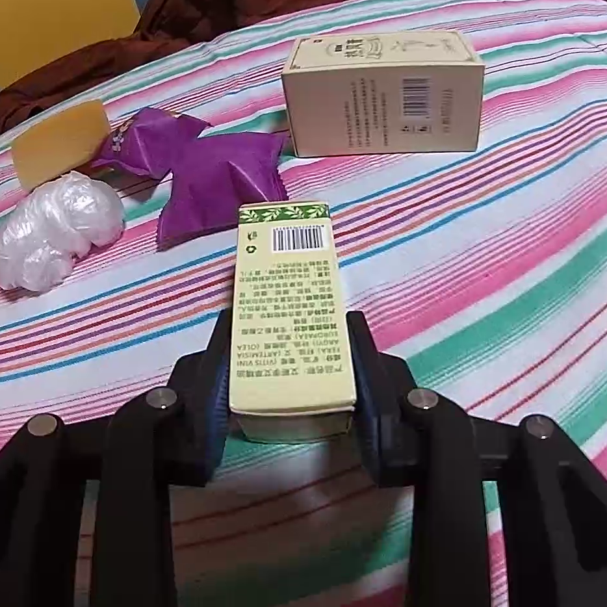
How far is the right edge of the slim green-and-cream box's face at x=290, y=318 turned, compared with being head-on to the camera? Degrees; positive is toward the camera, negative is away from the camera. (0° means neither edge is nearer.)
3
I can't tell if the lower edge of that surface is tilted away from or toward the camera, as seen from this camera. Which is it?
toward the camera
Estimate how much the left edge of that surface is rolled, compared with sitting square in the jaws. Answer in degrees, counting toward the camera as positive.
-3
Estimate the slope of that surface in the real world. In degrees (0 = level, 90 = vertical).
8 deg
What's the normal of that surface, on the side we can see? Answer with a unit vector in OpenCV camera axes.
(-0.02, -0.59, -0.81)
